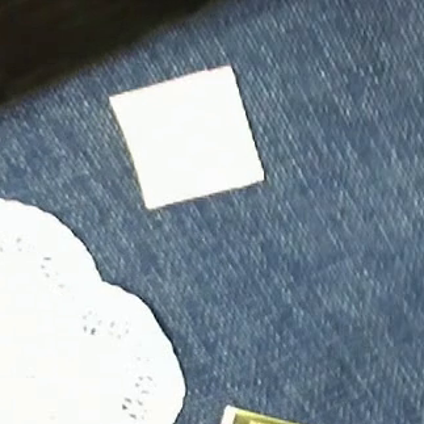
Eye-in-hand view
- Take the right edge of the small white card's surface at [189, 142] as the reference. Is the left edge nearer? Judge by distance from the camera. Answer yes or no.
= No.
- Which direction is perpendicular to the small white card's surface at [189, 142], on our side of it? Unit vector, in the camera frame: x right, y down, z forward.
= x=-0.16, y=0.06, z=-0.99
